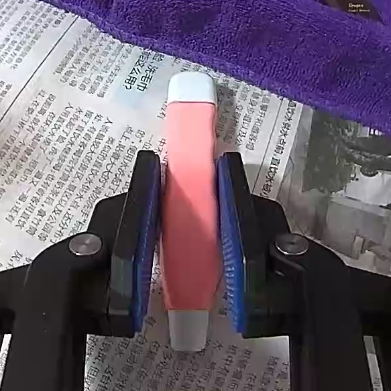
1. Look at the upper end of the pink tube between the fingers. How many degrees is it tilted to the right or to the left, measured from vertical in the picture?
1 degree right
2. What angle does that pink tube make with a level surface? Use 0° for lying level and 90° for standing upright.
4 degrees
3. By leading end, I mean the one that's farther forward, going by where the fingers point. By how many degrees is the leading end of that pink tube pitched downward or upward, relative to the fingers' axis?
39 degrees up
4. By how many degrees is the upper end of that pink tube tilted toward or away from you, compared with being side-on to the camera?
17 degrees away
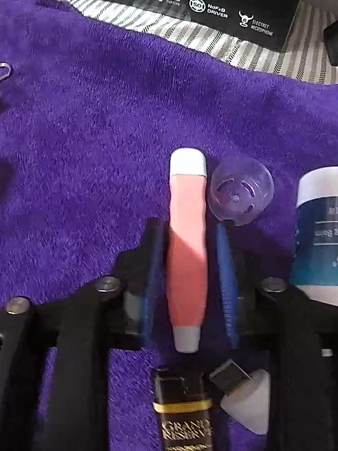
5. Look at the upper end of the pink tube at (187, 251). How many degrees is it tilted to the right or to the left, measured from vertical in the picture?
1 degree right
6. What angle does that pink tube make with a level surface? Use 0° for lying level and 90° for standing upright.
0 degrees
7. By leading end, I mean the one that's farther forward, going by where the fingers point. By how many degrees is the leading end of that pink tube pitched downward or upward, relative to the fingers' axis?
48 degrees up
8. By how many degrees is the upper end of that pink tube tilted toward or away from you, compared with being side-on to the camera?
9 degrees away
